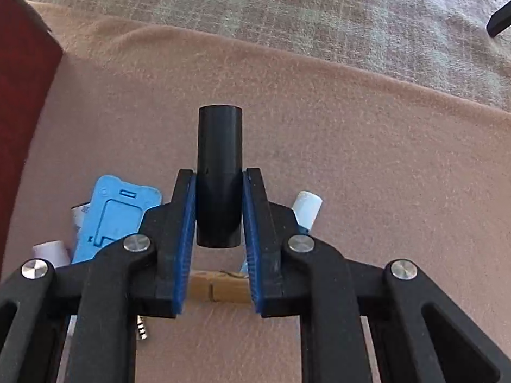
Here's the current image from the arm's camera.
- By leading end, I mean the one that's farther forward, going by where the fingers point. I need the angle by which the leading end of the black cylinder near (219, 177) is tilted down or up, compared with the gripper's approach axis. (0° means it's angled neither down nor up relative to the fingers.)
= Up by 57°.
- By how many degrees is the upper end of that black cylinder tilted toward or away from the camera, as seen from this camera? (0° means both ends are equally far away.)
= Away by 4°.
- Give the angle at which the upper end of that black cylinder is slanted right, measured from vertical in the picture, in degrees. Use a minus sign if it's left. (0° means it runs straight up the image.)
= 0
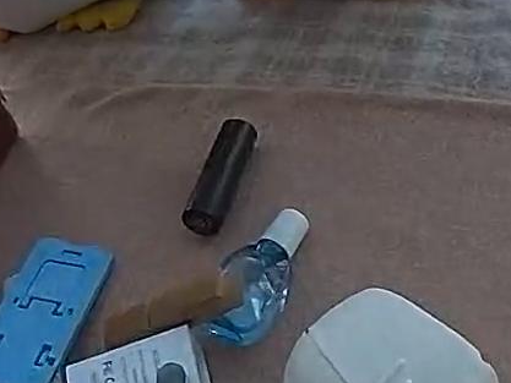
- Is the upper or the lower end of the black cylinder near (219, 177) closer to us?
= Lower.
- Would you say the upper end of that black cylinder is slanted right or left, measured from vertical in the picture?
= Right.
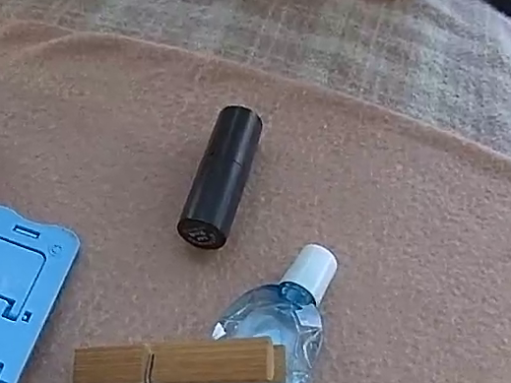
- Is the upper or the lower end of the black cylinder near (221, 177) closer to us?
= Lower.
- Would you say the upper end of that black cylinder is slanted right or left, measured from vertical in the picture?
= Right.
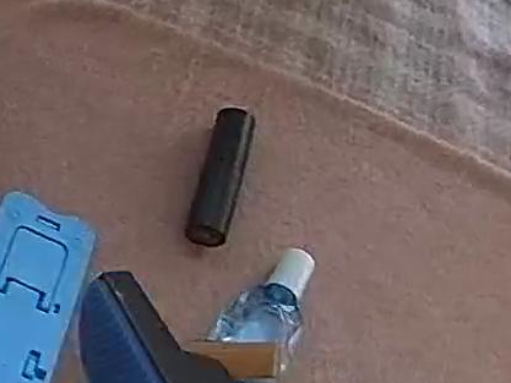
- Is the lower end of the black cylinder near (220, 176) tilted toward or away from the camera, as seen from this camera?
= Toward.
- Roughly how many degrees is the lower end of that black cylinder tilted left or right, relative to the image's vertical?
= Left by 15°.
